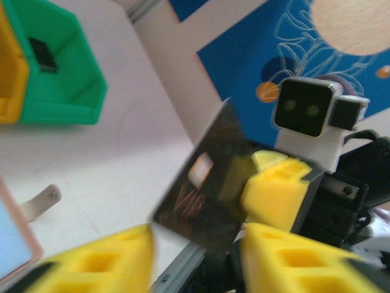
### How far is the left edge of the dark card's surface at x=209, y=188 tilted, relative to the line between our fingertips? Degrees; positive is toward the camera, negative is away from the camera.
47

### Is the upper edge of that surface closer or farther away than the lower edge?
closer

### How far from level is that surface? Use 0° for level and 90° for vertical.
44 degrees

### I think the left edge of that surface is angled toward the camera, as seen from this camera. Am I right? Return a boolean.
true

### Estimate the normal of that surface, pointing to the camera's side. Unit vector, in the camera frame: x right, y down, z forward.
x=0.73, y=0.26, z=-0.63

